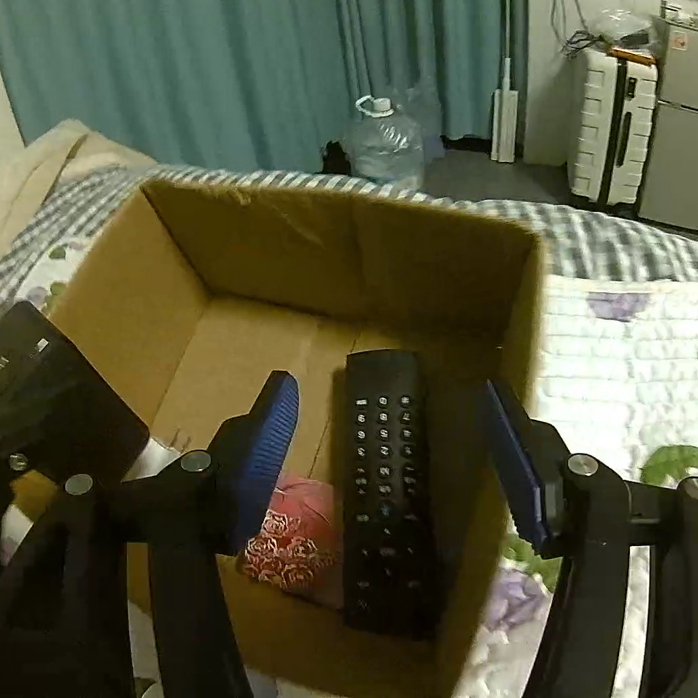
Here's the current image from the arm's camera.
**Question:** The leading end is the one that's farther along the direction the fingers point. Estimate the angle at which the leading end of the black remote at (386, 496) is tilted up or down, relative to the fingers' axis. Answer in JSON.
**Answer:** {"direction": "up", "degrees": 37}

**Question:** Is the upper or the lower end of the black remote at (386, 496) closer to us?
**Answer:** lower

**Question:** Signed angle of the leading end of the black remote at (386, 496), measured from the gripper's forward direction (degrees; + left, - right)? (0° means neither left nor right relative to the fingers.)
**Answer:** 0

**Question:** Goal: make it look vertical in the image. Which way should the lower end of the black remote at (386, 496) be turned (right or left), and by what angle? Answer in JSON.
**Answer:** {"turn": "none", "degrees": 0}

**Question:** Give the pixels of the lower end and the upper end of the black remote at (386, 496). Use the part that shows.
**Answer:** (385, 638) and (387, 349)

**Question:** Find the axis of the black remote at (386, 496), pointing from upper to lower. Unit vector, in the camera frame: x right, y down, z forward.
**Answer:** [-0.06, 0.88, -0.47]

